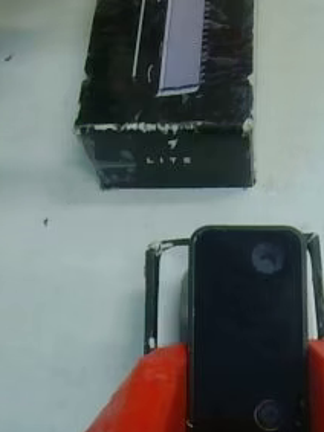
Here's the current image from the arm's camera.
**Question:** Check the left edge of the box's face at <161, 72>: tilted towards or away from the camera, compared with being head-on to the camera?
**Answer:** away from the camera

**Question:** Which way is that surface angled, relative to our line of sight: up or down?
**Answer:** up

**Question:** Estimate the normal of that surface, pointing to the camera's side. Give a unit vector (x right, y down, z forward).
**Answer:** x=-0.17, y=-0.58, z=-0.79

